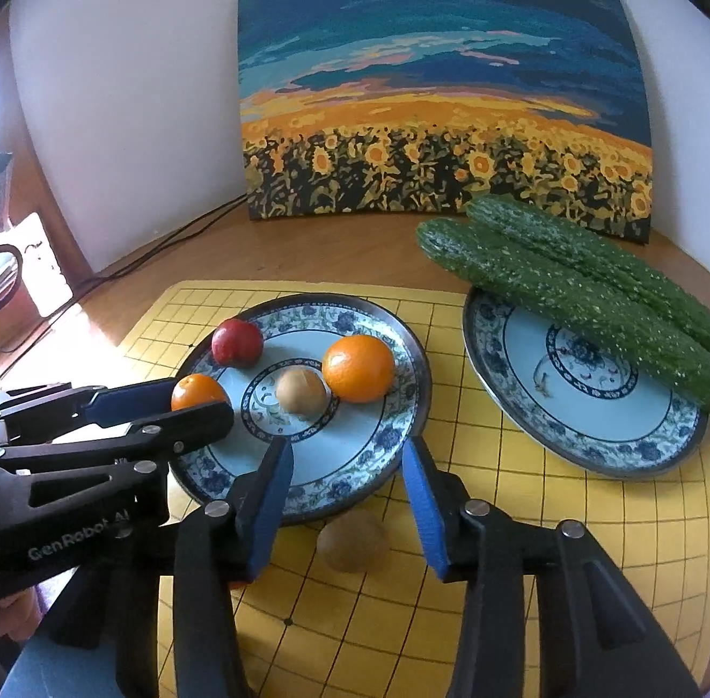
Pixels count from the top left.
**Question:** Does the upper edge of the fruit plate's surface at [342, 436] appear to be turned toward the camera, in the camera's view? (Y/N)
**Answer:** N

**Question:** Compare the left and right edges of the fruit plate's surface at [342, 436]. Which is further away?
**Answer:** The left edge.

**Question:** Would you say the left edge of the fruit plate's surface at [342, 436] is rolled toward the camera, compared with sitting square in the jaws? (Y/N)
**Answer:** N

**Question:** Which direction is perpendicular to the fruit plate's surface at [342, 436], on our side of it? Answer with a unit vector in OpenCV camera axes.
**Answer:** x=-0.16, y=-0.67, z=-0.72

